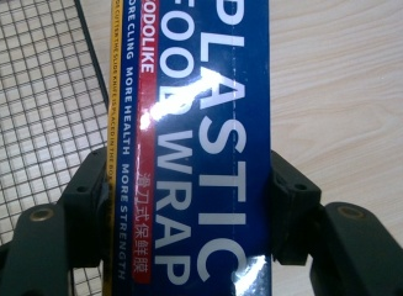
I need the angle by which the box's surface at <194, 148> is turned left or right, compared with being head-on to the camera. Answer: Right by 13 degrees
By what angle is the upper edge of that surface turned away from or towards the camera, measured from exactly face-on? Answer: Away by 7 degrees
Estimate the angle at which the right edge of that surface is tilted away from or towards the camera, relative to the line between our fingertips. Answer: Away by 5 degrees
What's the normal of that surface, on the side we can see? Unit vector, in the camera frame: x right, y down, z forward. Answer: x=0.25, y=-0.12, z=-0.96
